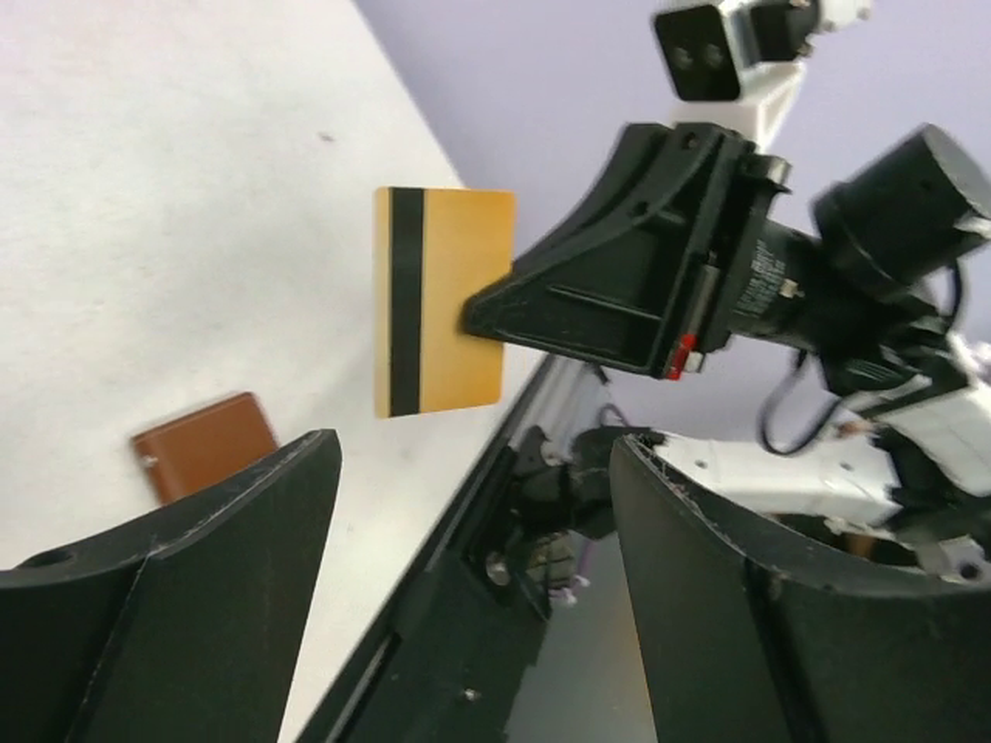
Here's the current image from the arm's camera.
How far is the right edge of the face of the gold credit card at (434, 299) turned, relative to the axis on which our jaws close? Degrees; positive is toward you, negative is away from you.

-28

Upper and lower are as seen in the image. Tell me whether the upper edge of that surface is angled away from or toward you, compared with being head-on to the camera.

Toward me

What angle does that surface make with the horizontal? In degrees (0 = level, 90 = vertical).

44°

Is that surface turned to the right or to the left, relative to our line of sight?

To the right

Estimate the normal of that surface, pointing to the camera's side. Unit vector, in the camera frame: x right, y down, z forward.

[0.45, 0.28, -0.85]

